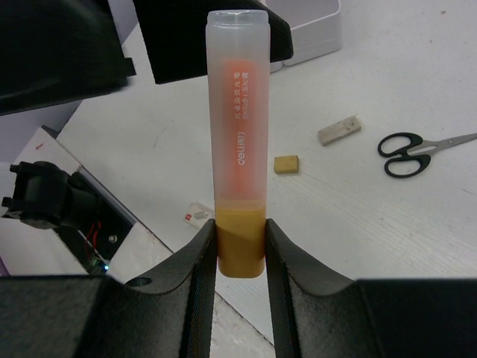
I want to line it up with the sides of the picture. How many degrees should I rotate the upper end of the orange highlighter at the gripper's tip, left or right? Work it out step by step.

Ends: upper (x=236, y=10); lower (x=243, y=278)
Result: turn it right by 2°

